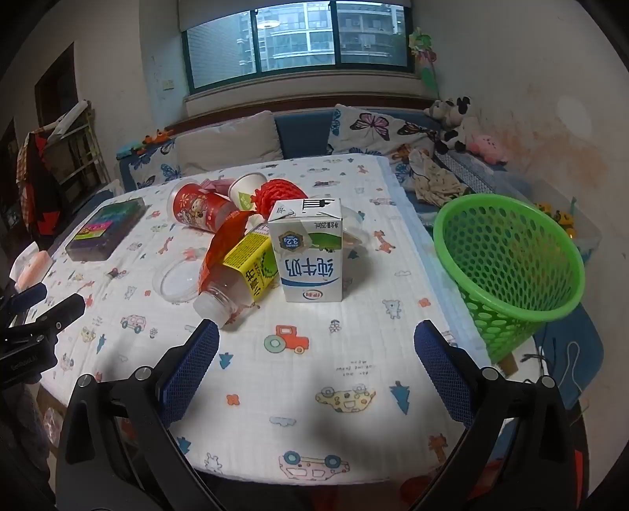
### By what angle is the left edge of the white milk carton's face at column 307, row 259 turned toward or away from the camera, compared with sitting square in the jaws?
3 degrees away.

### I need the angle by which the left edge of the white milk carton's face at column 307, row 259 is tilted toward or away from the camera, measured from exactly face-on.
6 degrees away.

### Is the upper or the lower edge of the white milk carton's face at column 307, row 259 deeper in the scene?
Lower.

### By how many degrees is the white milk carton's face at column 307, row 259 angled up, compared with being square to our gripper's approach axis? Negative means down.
-25

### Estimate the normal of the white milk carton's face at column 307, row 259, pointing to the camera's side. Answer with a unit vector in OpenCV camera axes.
[-0.06, 0.64, -0.76]

